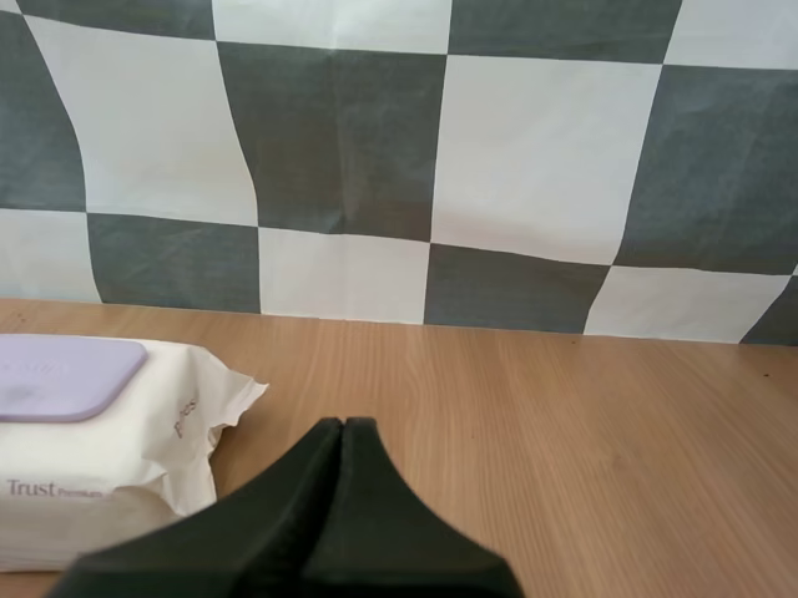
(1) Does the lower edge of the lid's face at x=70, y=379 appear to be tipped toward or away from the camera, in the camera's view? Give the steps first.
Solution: Normal (right, down, forward): (0.30, -0.70, -0.65)
Result: toward the camera
